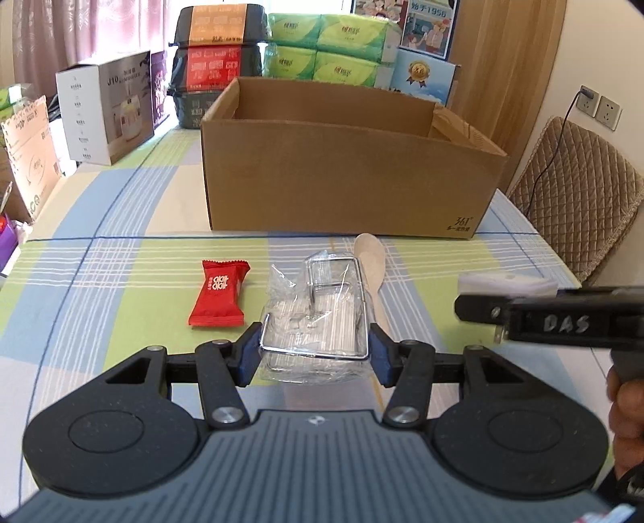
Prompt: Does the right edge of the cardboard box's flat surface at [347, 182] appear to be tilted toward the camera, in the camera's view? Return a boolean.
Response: False

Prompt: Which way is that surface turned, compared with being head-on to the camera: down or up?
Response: Down.

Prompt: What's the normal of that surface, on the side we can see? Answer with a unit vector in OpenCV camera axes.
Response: [0.11, 0.73, -0.68]

